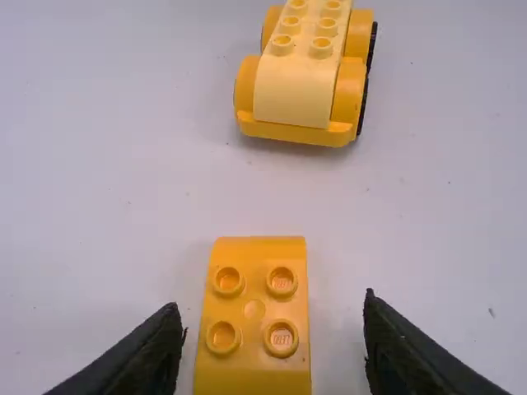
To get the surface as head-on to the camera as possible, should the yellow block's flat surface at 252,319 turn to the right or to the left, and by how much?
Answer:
Turn it right by 10 degrees
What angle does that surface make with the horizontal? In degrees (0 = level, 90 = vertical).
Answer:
4 degrees
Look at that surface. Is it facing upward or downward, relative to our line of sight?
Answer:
Up
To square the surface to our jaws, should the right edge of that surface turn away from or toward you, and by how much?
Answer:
Turn it away from me by 6 degrees
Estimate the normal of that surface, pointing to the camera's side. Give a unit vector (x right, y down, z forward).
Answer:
x=-0.13, y=-0.52, z=-0.85
